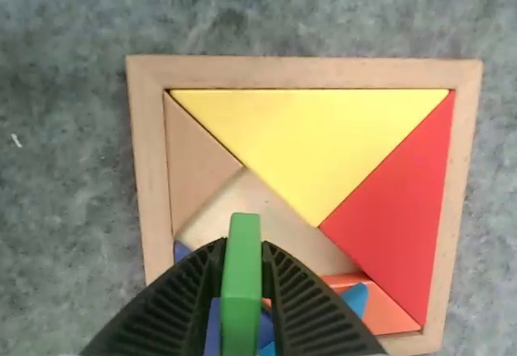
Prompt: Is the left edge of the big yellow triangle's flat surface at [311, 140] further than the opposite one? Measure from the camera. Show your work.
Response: Normal (right, down, forward): (0.14, 0.20, -0.97)
Result: no

